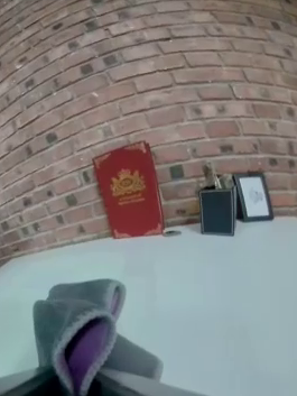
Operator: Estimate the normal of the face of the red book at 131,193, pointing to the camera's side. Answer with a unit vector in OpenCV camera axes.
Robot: (-0.17, 0.14, -0.98)
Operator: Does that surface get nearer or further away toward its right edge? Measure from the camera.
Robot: Nearer.
